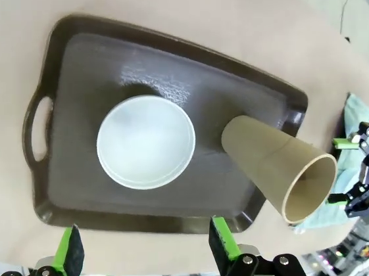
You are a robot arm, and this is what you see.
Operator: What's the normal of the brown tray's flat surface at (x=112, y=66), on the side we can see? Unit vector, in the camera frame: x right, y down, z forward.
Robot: [0.32, 0.38, -0.87]
